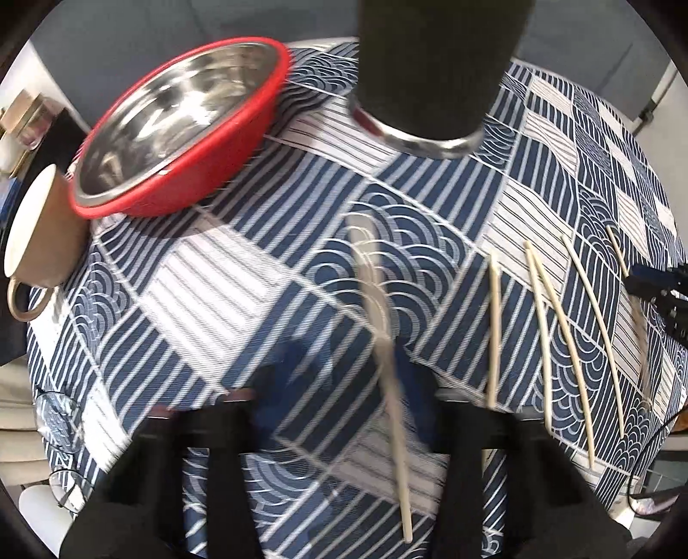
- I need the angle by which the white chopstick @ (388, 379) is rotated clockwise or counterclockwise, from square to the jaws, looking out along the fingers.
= 10° counterclockwise
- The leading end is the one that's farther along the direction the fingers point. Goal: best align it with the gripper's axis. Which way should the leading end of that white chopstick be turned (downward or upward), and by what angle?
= turn it 58° downward
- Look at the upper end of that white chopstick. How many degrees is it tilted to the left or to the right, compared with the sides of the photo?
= 9° to the left
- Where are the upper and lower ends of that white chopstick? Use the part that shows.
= (359, 212) and (408, 543)
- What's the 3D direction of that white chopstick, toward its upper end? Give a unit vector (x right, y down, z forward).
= x=-0.14, y=-0.95, z=0.29
